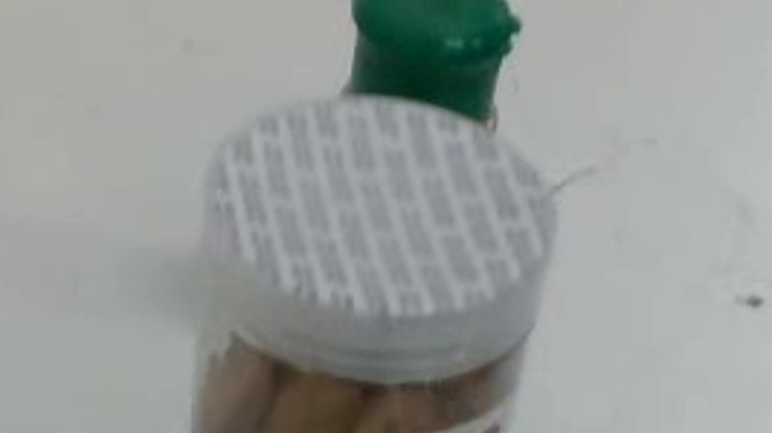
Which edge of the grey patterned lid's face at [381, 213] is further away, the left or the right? The right edge
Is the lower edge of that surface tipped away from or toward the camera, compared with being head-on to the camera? Toward the camera
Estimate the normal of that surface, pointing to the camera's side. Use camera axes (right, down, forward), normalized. x=0.11, y=-0.79, z=-0.60
